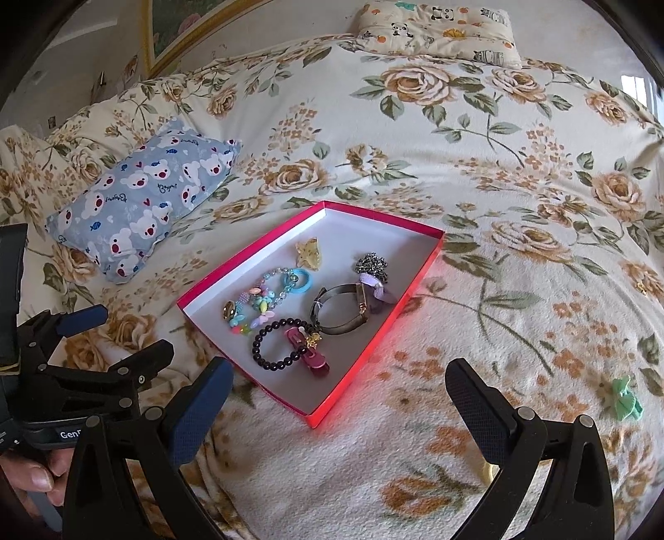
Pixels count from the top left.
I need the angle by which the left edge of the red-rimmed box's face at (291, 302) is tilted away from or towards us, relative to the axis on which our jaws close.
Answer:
Away by 6 degrees
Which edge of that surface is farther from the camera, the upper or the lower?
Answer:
Upper
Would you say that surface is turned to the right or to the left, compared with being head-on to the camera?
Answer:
Left
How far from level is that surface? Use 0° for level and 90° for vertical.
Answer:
7 degrees
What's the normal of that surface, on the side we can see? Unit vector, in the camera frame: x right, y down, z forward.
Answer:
x=-0.12, y=-0.80, z=-0.59
